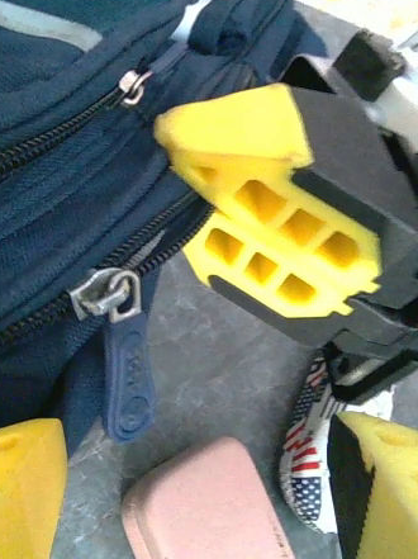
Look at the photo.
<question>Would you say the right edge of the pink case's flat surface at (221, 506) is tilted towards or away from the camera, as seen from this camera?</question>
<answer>Away</answer>
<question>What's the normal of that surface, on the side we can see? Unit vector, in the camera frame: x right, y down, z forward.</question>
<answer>[0.54, -0.41, -0.73]</answer>
